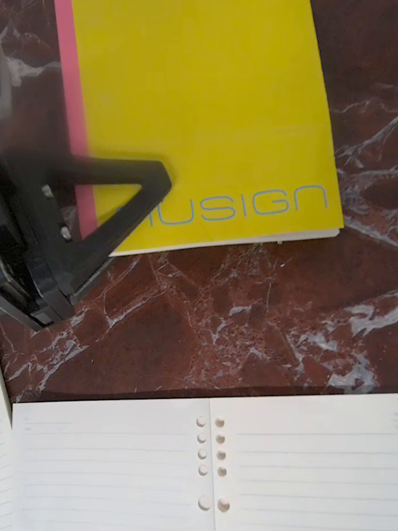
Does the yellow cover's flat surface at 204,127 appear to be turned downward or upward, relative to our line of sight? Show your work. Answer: Normal (right, down, forward): (0.11, -0.25, -0.96)
Result: upward
